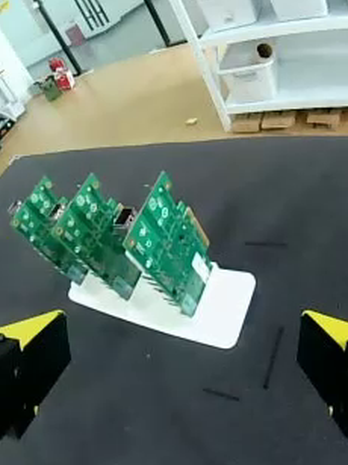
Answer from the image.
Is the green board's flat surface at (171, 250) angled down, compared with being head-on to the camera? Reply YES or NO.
YES

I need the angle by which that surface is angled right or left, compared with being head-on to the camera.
57° right

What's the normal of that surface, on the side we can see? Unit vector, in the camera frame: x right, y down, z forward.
(0.84, 0.09, -0.53)

